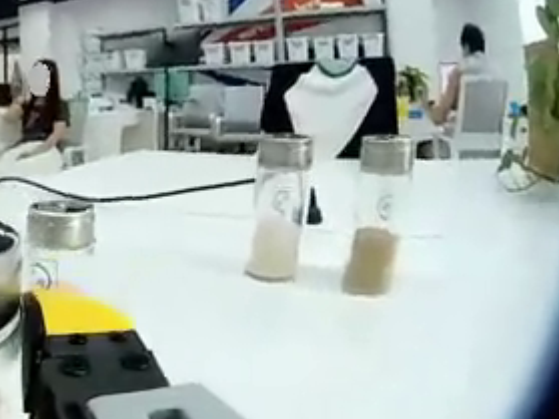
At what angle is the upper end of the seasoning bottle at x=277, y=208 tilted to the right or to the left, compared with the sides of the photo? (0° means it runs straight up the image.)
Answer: 5 degrees right
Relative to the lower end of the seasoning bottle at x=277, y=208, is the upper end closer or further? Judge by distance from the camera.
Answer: closer
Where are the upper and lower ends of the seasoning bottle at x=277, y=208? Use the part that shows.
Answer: x=280, y=135 and x=267, y=280
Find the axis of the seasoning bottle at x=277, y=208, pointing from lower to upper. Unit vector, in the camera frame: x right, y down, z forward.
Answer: [0.06, -0.97, -0.25]
